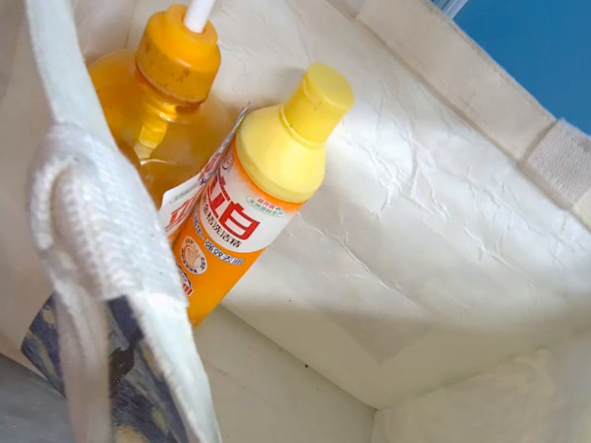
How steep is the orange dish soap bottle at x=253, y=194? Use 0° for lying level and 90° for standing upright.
83 degrees.
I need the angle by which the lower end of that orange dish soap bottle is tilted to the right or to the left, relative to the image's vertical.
35 degrees left.
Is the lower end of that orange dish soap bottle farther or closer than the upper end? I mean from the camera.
Farther.
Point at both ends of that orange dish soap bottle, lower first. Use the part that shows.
x=173, y=310 and x=339, y=72
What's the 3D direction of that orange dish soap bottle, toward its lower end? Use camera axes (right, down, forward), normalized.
[-0.56, 0.63, 0.54]
